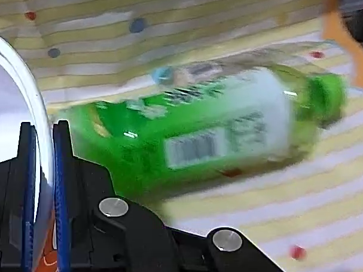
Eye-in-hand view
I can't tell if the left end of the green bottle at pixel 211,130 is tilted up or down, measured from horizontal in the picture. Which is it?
down
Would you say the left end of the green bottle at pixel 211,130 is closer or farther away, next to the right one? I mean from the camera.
closer
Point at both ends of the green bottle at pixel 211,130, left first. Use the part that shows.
70,159 and 346,89
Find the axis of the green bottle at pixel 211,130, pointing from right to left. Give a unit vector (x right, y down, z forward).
(-0.96, 0.20, -0.21)
